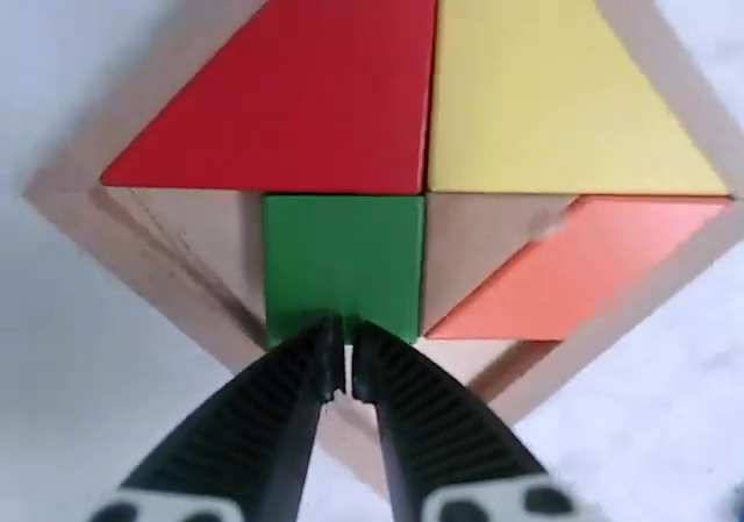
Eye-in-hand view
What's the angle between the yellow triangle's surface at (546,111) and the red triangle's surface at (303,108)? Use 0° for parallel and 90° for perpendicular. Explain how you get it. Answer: Normal (right, down, forward): [0.04, 0.22, -0.98]
Other normal: [0.05, 0.19, -0.98]
Result: 2°
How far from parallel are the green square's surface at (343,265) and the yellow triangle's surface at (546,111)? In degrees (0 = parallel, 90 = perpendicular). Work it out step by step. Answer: Normal (right, down, forward): [0.05, 0.25, -0.97]
Other normal: [0.04, 0.22, -0.98]
Result: 2°
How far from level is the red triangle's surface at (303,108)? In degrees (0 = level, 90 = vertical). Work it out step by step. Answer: Normal (right, down, forward): [0.05, 0.19, -0.98]
Up: [0.09, 0.17, -0.98]
Result: 3°
